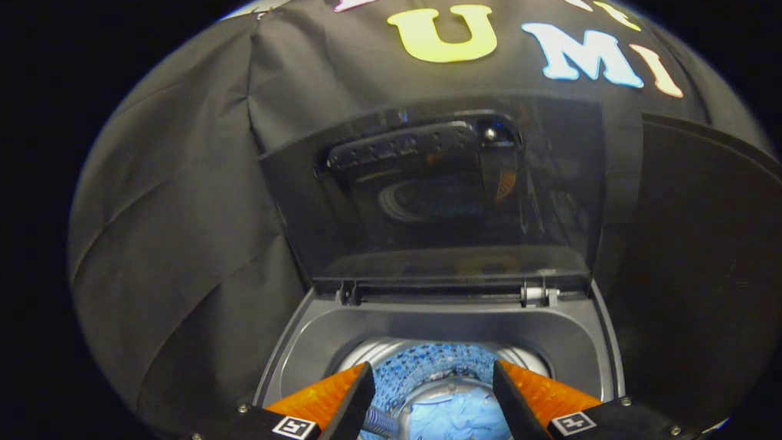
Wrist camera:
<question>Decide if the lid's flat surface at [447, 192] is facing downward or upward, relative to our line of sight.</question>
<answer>Down</answer>
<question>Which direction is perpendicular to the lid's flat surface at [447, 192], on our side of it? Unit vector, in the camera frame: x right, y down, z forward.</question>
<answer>x=-0.32, y=0.39, z=-0.86</answer>
